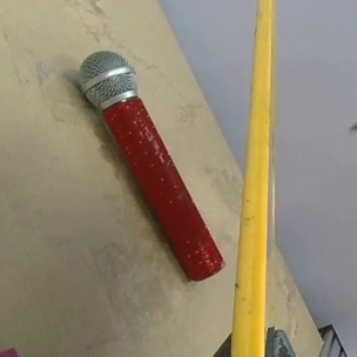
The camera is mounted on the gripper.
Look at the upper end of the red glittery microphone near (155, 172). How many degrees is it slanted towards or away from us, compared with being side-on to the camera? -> Away by 1 degree
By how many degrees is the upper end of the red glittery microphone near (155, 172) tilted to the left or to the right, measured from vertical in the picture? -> Left by 28 degrees
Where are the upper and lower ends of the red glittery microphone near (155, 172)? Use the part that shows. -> (92, 54) and (210, 276)
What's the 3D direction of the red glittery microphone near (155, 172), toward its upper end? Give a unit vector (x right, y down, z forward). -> (-0.45, -0.89, -0.01)
